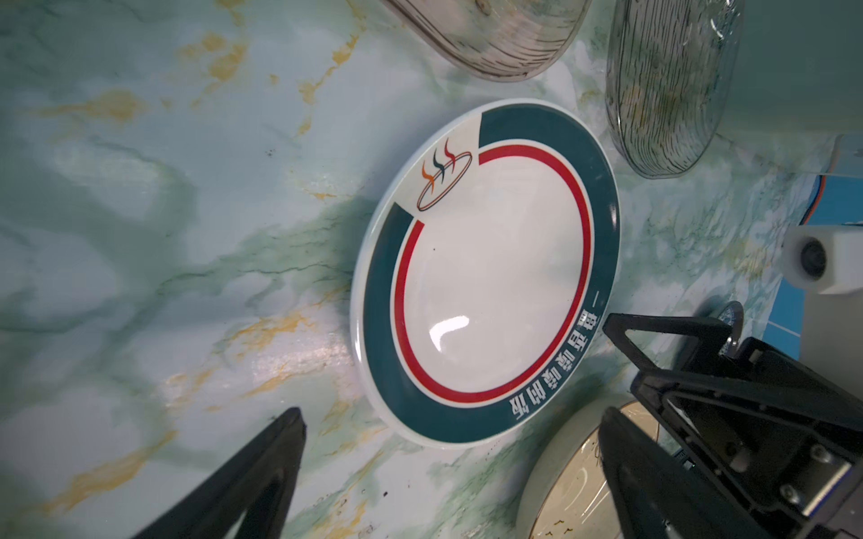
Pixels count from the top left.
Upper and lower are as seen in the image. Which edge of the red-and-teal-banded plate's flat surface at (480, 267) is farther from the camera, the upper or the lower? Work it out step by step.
Normal (right, down, forward): (0.48, 0.30, -0.83)
Result: lower
